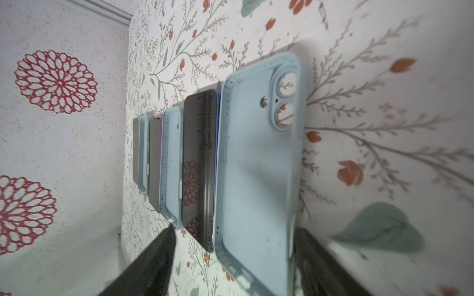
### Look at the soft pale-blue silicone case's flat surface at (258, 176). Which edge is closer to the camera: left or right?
the right edge

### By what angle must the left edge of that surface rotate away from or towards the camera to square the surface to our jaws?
turn it 48° towards the camera

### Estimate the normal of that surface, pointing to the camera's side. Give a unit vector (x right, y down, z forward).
x=-0.74, y=-0.01, z=-0.67

